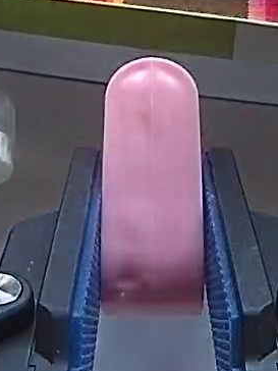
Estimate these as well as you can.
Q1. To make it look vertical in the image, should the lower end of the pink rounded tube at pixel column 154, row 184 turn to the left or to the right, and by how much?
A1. Turn it right by 2°.

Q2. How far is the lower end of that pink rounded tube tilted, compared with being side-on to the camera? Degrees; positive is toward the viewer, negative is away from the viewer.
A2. 11

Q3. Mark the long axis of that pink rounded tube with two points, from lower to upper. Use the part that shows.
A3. column 149, row 309 and column 158, row 58

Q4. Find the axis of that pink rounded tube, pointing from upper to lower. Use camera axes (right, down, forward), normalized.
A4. [-0.04, 0.98, -0.18]

